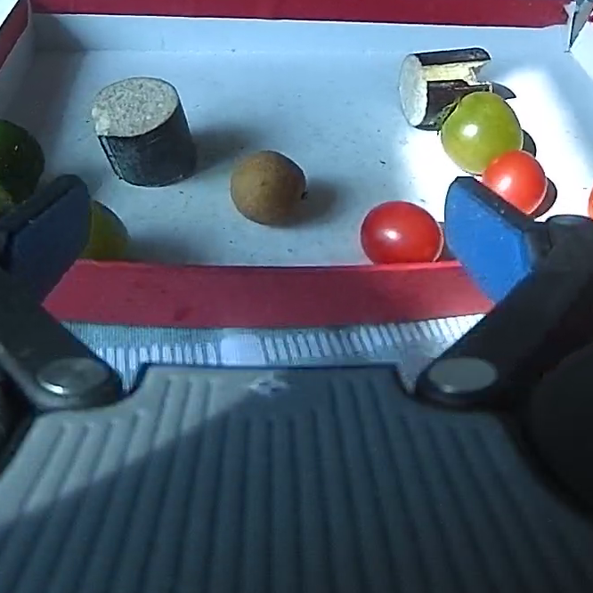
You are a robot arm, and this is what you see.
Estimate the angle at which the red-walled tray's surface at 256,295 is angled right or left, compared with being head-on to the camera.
4 degrees right.
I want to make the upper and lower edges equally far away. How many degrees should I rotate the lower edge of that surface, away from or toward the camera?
Turn it 56 degrees toward the camera.
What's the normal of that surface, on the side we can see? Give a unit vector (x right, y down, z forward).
x=0.08, y=0.83, z=-0.56
